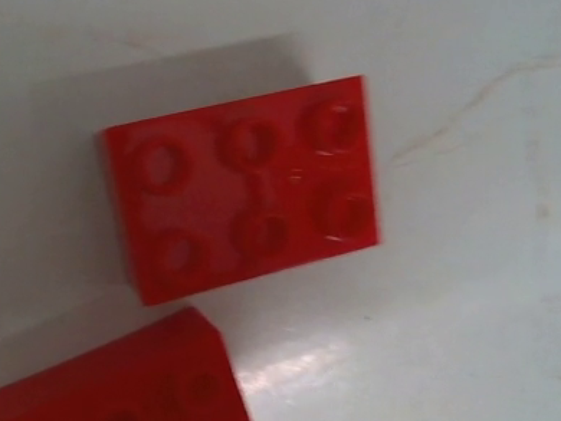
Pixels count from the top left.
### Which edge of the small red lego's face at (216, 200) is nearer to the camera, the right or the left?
The left edge

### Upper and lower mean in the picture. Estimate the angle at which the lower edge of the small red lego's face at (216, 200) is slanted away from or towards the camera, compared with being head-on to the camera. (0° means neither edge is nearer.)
2 degrees away from the camera

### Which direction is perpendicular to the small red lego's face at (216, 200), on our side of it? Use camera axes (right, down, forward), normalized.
x=0.39, y=0.06, z=-0.92

